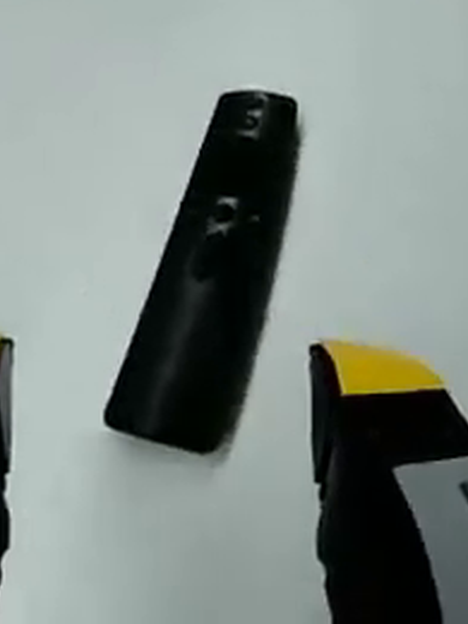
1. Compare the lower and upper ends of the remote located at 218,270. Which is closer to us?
Lower.
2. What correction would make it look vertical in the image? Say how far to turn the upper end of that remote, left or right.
Turn it 16 degrees left.
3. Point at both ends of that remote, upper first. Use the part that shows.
265,90 and 163,447
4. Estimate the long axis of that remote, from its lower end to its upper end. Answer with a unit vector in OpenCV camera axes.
[0.23, -0.92, 0.33]
